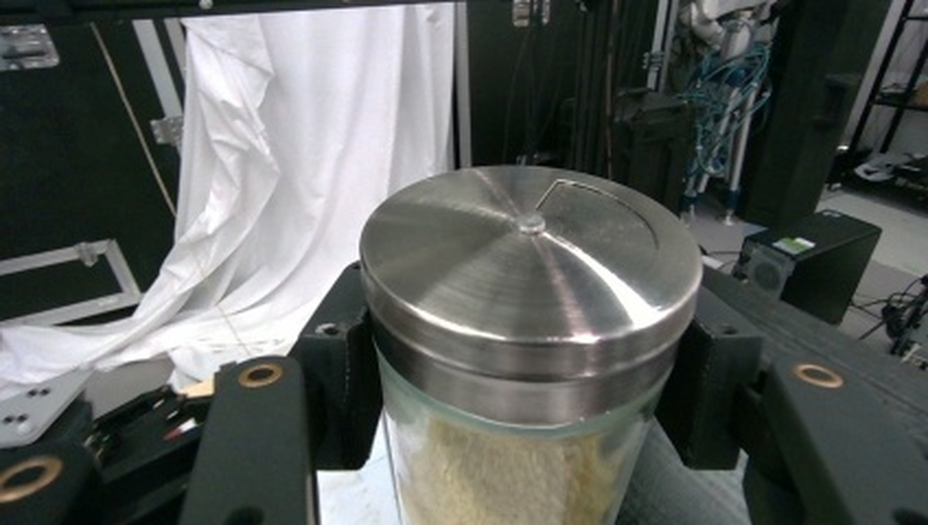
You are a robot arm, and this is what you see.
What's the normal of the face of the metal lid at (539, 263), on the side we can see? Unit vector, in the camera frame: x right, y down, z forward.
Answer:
(0.02, -0.82, -0.58)
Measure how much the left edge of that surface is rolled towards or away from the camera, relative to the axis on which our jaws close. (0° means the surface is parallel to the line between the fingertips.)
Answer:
1 degree towards
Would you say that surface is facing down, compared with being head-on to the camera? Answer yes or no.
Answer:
no
